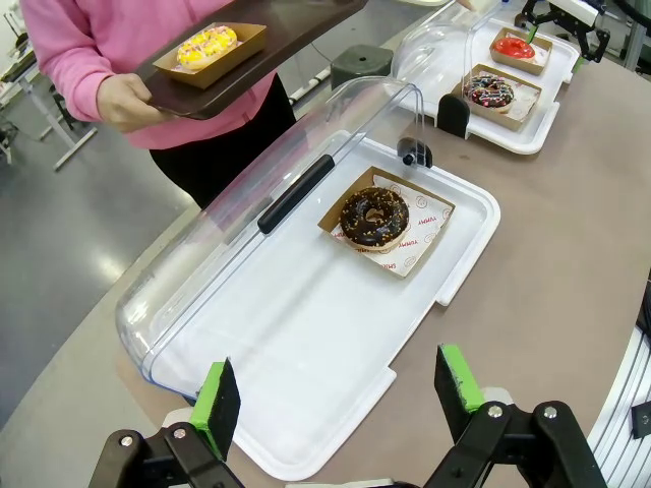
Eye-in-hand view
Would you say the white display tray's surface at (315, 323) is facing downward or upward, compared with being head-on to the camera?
up
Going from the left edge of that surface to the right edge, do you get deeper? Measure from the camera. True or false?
false
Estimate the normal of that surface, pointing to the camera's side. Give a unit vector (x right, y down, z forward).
x=-0.19, y=-0.50, z=-0.84
